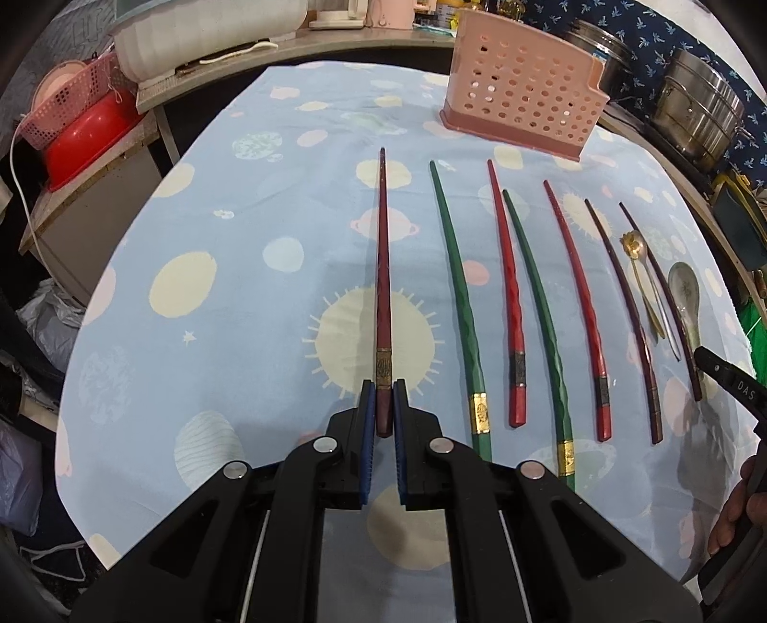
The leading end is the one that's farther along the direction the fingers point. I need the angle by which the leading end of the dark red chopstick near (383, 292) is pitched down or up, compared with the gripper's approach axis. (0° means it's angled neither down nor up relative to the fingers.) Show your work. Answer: Ends: upper (382, 148); lower (383, 437)
Axis, lower to upper (right, down, forward): [0.00, -0.86, 0.51]
Fingers: [-0.01, -0.27, 0.96]
Result: Up by 44°
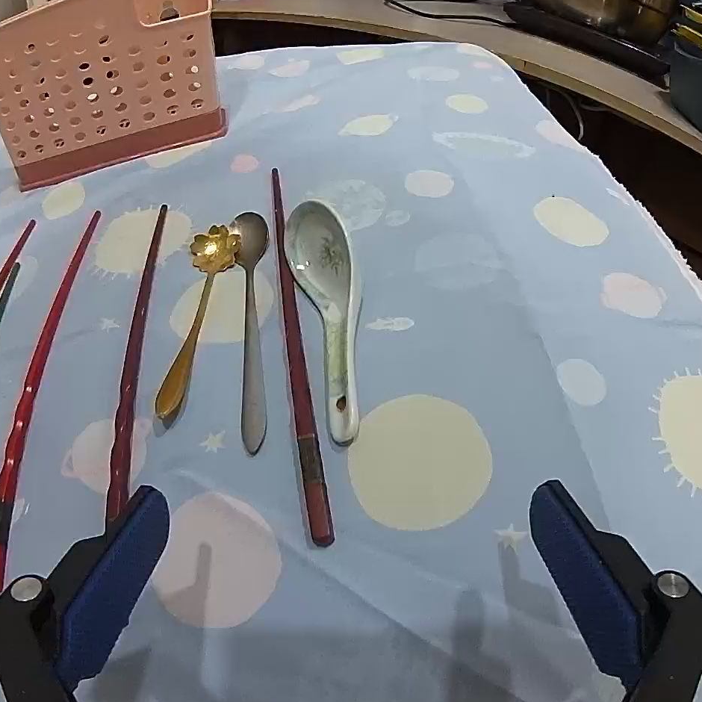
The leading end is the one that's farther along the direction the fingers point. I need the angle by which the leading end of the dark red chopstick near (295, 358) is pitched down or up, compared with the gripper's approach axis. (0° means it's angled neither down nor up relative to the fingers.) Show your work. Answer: Ends: upper (273, 168); lower (324, 547)
Axis, lower to upper (right, down, forward): [-0.18, -0.77, 0.61]
Fingers: [0.00, -0.23, 0.97]
Result: Up by 38°
